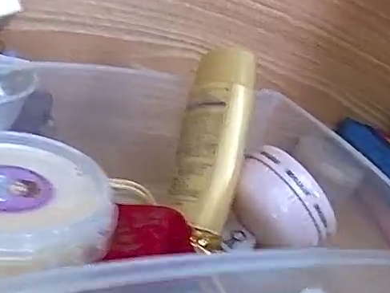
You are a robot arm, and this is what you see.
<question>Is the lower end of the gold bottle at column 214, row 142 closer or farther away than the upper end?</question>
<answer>Closer.</answer>
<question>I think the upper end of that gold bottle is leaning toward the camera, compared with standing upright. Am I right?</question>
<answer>Nope.</answer>
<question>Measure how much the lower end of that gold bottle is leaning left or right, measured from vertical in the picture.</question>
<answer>Left by 12°.</answer>
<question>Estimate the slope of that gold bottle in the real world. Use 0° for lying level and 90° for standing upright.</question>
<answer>54°.</answer>
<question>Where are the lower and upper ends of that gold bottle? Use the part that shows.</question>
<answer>column 193, row 239 and column 233, row 47</answer>
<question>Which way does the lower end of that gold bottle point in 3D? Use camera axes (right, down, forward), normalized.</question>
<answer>(-0.22, 0.94, -0.25)</answer>
